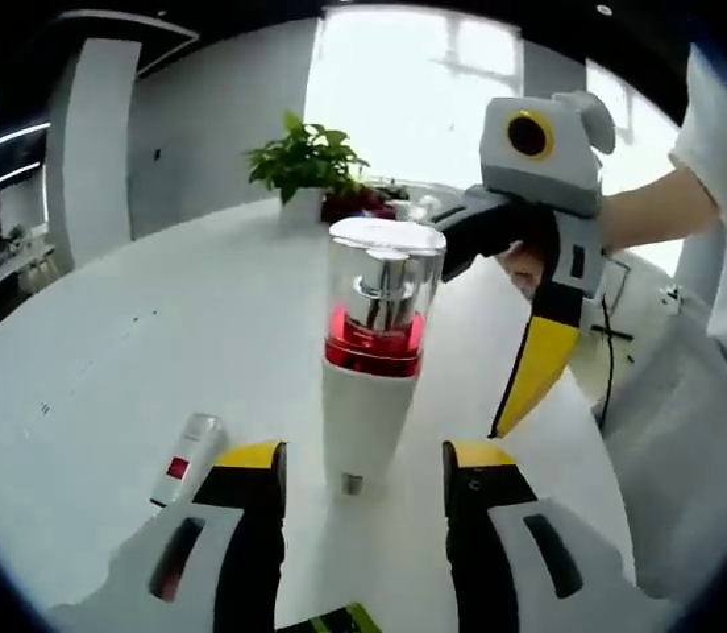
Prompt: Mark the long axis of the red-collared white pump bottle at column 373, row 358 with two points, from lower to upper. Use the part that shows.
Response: column 353, row 494 and column 390, row 219

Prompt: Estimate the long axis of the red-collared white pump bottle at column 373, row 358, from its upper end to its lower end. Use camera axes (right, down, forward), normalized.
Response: (-0.09, 0.91, 0.41)

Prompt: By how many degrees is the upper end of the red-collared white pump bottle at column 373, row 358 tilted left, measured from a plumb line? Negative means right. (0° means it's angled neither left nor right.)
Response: 1

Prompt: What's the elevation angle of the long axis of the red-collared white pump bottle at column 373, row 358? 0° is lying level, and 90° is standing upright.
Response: 85 degrees

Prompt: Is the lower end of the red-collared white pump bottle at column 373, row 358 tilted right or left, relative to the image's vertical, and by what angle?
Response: left by 8 degrees

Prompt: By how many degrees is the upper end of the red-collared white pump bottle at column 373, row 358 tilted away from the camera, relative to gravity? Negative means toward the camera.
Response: 5

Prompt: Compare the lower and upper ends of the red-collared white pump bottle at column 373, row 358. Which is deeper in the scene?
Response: the lower end

